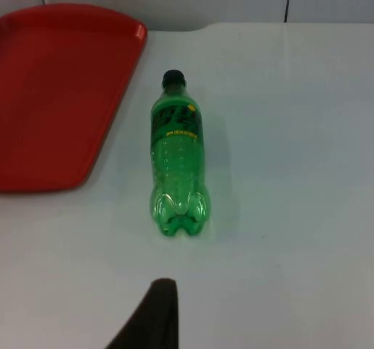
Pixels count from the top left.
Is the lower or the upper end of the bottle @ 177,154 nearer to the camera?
Lower
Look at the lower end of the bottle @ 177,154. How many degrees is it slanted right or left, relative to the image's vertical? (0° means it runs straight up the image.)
Right by 3 deg
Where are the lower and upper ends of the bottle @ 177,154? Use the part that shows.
181,235 and 173,70
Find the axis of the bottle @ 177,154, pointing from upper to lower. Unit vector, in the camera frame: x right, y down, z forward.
(0.05, 0.82, -0.57)
